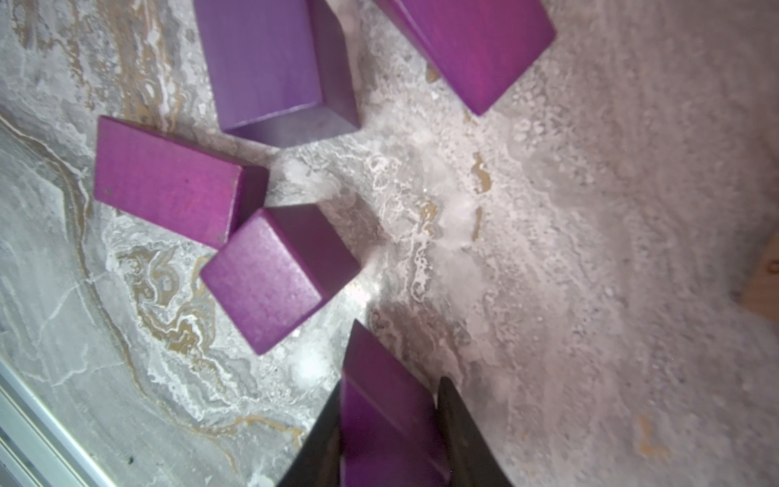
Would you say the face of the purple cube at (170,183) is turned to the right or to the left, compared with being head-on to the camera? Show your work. Normal (right, down, forward): [-0.20, 0.18, -0.96]
Result: Left.
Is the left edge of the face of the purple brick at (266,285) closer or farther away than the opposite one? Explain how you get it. Normal (right, down, forward): [-0.18, 0.18, -0.97]
Result: Farther away.
